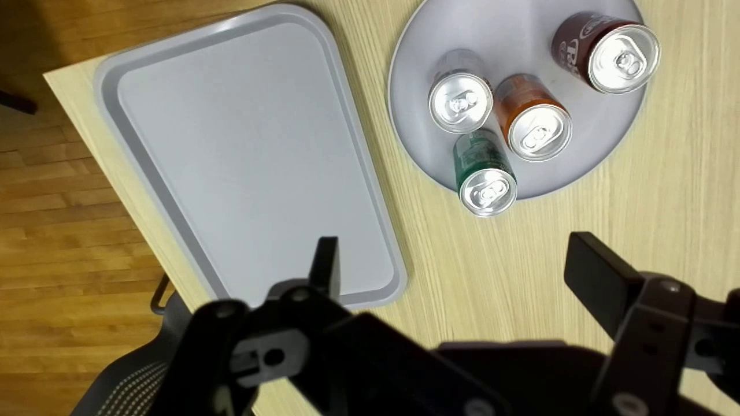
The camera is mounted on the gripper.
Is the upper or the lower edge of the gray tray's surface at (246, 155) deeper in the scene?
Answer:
lower
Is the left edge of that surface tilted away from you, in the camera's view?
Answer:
yes
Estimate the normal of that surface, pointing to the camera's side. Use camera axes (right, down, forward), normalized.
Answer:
[-0.12, 0.50, -0.86]
